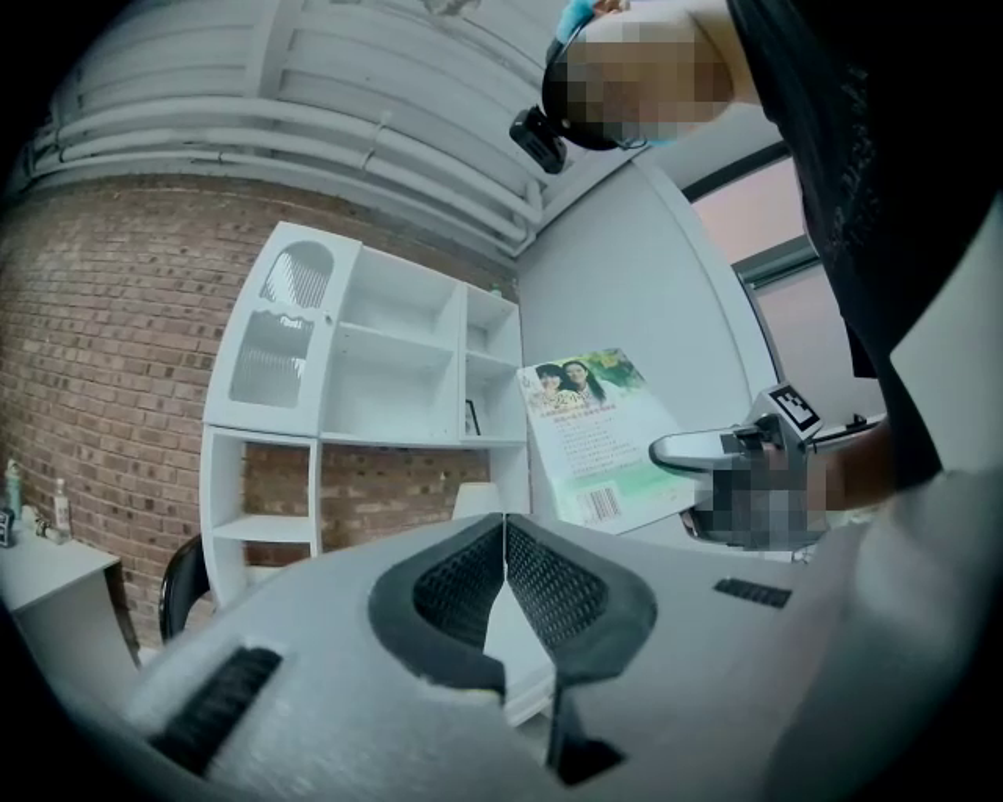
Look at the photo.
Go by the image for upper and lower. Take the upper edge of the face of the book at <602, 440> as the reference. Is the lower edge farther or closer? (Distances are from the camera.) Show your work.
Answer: Normal (right, down, forward): [-0.13, -0.53, -0.84]
Result: closer
